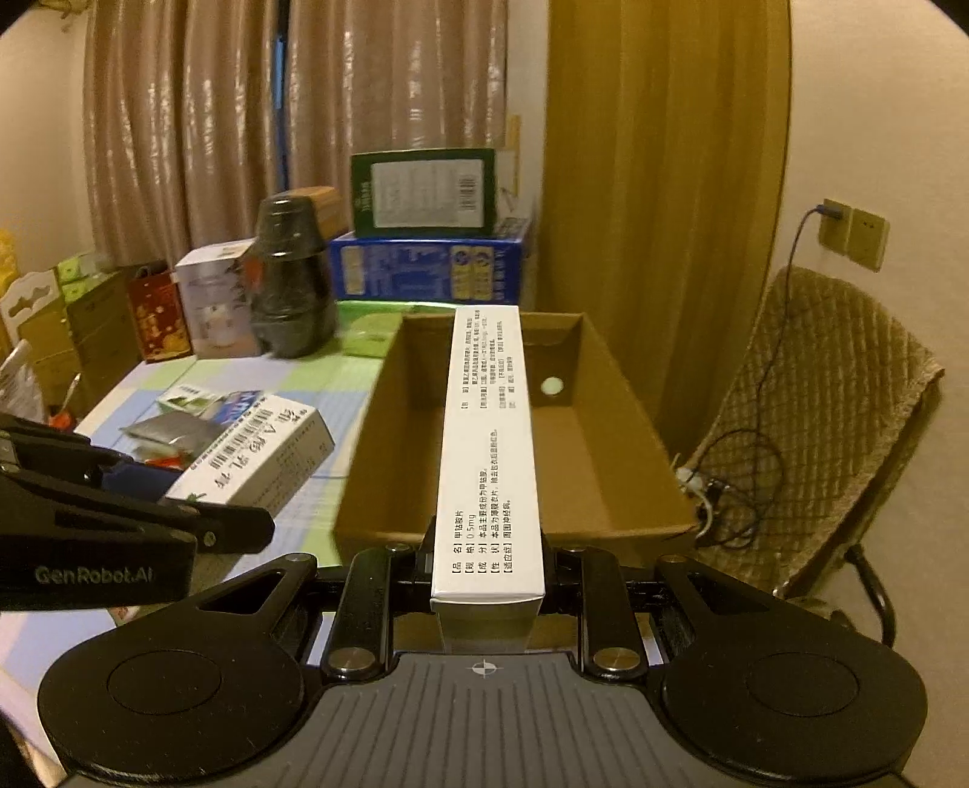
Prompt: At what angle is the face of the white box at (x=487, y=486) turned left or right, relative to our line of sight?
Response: 1 deg left.

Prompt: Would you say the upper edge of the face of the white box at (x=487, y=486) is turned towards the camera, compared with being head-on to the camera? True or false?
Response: False.

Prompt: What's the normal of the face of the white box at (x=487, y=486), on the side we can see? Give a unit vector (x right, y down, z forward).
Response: x=-0.02, y=-0.77, z=-0.63

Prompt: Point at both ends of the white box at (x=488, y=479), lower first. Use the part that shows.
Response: (x=489, y=653) and (x=487, y=305)

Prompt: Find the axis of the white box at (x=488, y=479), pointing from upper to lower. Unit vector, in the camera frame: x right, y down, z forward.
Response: x=0.00, y=0.64, z=-0.77

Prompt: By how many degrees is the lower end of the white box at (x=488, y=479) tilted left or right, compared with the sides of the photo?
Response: 0 deg.

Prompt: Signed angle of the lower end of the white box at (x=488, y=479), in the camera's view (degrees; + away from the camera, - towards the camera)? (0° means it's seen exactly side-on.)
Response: -47

